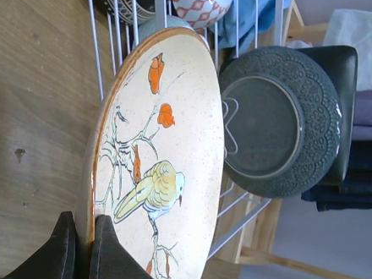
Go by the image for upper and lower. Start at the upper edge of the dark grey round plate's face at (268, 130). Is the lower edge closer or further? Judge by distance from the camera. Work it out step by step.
Normal (right, down, forward): x=-0.71, y=0.16, z=-0.69
Result: Further
